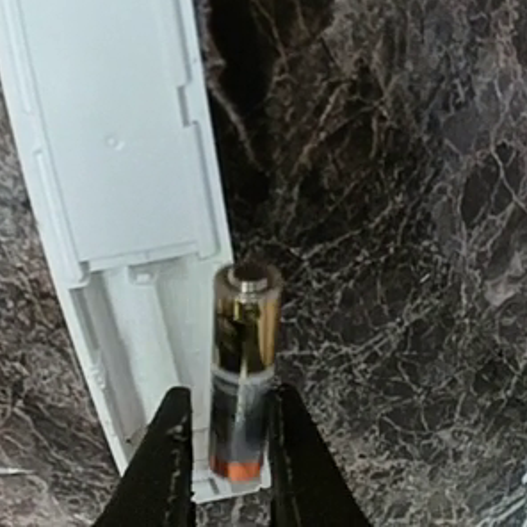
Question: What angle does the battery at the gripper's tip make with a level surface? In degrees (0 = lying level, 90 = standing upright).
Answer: 4 degrees

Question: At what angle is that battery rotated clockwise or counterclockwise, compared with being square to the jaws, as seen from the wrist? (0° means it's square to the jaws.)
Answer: 1 degree CW

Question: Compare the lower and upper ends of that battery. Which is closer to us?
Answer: upper

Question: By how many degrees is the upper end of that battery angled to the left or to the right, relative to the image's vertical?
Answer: 2 degrees right

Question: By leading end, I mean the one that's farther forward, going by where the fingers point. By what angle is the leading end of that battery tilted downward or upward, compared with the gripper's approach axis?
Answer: 74 degrees up

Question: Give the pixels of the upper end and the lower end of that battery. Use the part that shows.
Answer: 246,262 and 240,481

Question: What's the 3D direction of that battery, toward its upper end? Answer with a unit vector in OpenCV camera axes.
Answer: (0.03, -0.91, -0.42)

